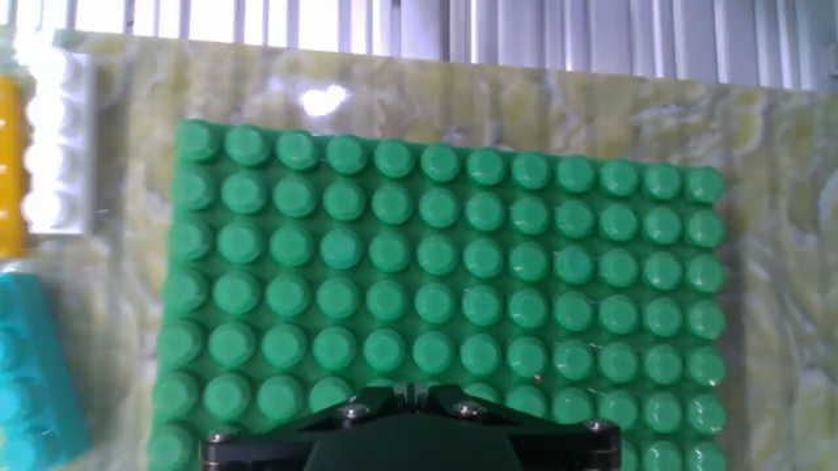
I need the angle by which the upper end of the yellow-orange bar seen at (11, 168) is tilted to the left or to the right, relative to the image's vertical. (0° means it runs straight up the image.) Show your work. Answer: Ends: upper (10, 77); lower (12, 257)
Result: 1° left
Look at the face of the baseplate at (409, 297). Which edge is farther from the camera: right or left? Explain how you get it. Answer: Normal (right, down, forward): (0.16, -0.10, -0.98)
Result: Right
